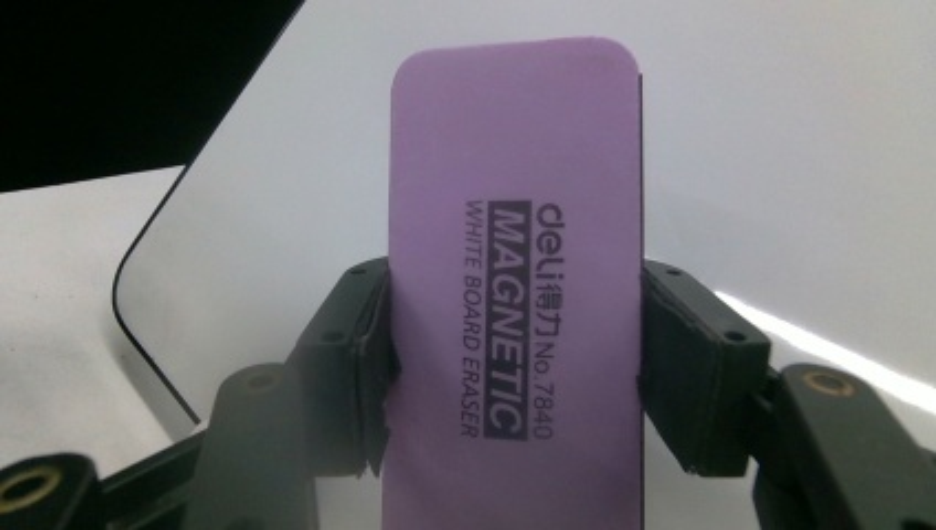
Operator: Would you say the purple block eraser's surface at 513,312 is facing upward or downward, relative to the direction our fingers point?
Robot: Up.
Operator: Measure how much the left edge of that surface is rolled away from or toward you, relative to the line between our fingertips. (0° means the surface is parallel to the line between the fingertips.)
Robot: 8° away.
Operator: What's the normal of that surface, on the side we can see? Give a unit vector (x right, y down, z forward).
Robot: (-0.13, 0.03, -0.99)
